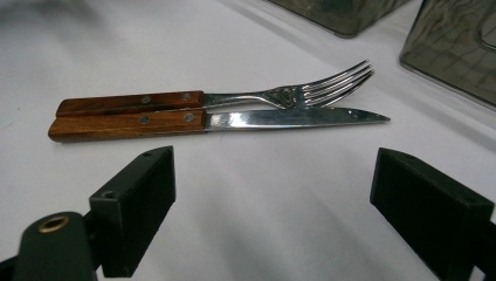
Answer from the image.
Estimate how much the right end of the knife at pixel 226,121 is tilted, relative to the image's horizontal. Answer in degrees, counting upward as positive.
3
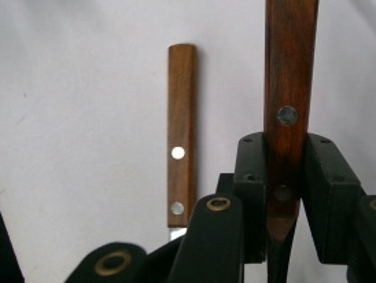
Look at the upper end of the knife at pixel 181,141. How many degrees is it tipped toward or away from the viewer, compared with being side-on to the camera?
11° away from the viewer
